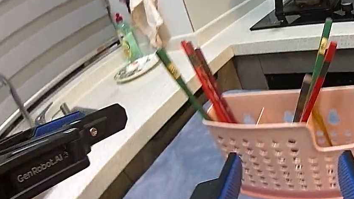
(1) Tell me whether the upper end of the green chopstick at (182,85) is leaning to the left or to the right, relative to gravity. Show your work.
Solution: Ends: upper (158,49); lower (208,120)
Axis, lower to upper (right, down, forward): x=-0.57, y=-0.75, z=-0.33
Up: x=-0.41, y=-0.81, z=-0.41
Result: Left.
